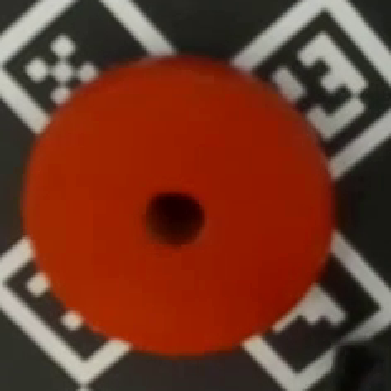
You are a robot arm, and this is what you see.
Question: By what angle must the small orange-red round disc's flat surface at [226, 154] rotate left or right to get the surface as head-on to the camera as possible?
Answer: Turn it 3 deg right

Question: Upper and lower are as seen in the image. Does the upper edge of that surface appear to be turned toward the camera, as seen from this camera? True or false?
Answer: True

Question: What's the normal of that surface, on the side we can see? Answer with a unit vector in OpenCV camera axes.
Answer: (-0.08, 0.28, -0.96)

